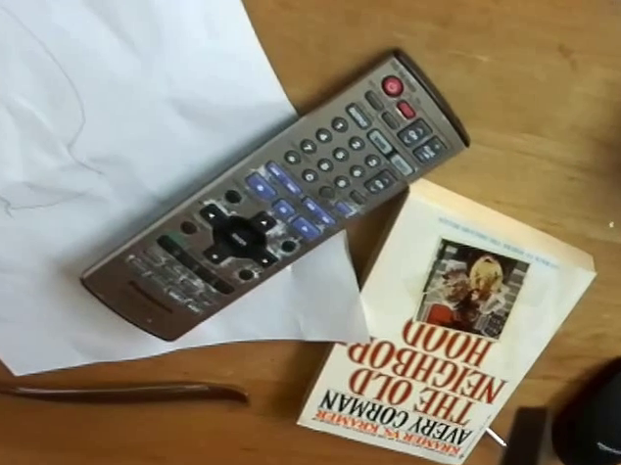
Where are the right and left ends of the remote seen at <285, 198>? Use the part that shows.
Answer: <437, 88> and <118, 319>
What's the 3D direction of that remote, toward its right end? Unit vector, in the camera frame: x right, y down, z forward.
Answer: [0.71, -0.55, -0.44]
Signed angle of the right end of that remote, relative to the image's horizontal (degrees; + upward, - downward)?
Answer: 36
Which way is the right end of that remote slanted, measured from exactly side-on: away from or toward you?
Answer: toward
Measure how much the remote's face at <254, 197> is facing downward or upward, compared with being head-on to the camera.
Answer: 27 degrees down
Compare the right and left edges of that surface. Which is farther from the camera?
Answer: left
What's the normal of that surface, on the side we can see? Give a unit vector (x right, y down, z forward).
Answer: [-0.16, 0.48, -0.86]
